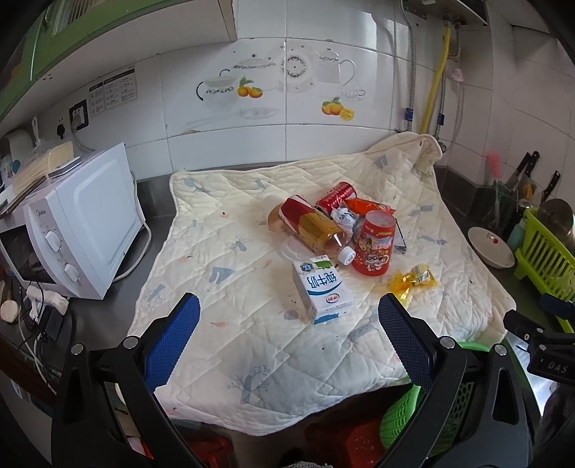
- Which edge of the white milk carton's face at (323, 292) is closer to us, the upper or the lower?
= the lower edge
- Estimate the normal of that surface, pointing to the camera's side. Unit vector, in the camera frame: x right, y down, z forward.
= [0.00, -0.80, -0.59]
